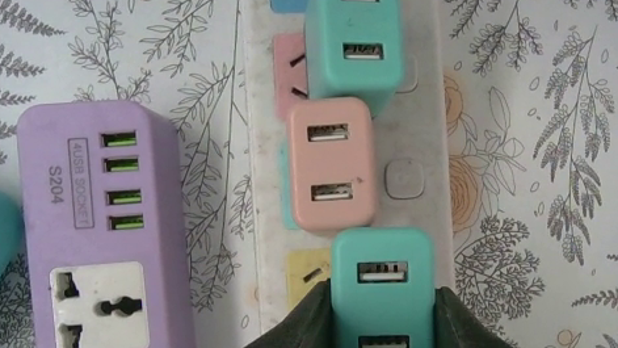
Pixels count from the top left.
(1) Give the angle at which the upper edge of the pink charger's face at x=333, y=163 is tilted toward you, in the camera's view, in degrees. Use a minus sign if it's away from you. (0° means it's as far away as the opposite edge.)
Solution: -8
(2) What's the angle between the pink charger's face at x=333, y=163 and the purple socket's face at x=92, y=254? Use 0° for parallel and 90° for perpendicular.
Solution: 4°.
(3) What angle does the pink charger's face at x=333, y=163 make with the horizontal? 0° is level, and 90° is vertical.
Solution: 4°.
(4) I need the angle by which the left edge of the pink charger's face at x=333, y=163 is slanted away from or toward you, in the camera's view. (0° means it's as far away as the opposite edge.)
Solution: Away from me by 4°.
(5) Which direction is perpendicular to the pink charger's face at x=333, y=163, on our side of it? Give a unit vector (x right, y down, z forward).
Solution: (-0.12, -0.11, -0.99)
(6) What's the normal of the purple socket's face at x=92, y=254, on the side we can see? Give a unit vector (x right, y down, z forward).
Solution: (-0.05, -0.10, -0.99)
